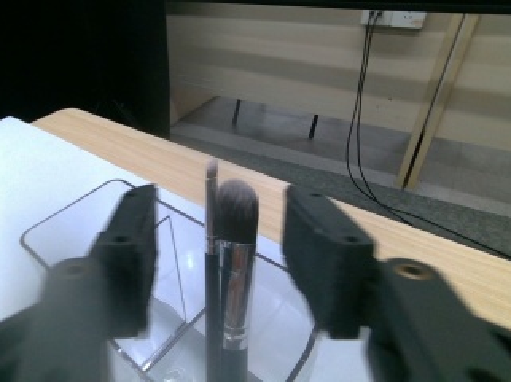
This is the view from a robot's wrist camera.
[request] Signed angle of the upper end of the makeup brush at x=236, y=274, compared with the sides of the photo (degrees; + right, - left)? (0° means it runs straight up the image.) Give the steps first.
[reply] Ends: upper x=237, y=180; lower x=235, y=381
Result: 1
